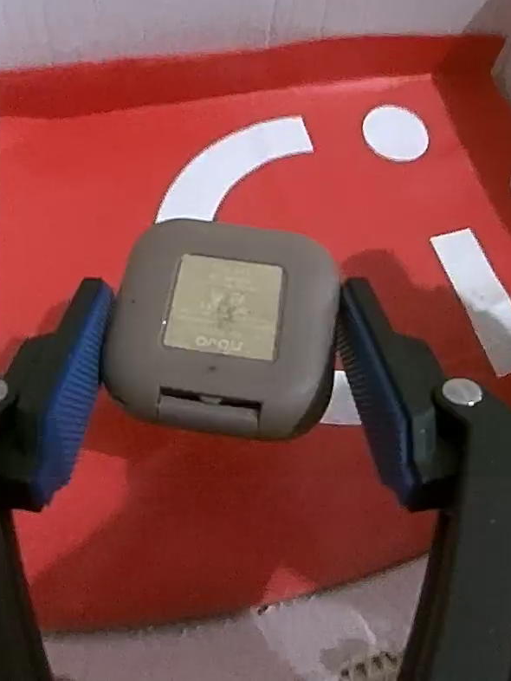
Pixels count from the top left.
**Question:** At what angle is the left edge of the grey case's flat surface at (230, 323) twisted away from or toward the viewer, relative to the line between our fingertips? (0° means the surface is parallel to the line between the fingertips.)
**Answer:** Toward by 1°.

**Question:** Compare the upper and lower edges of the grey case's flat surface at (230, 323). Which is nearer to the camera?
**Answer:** Lower.

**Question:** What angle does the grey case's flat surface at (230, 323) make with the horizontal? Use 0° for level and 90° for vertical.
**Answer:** 3°.

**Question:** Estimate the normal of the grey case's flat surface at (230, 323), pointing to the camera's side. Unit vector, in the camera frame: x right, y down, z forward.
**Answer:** [0.09, -0.34, -0.94]

